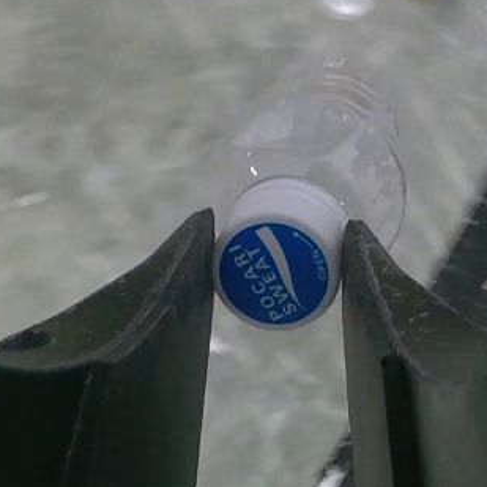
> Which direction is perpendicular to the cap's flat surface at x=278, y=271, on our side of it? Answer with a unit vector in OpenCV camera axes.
x=-0.15, y=0.33, z=-0.93
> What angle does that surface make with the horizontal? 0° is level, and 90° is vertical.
31°.
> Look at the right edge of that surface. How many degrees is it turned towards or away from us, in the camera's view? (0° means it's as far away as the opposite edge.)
6° towards.
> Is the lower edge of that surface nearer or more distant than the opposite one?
More distant.
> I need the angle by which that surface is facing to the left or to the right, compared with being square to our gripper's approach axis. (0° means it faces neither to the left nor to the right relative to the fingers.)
3° left.
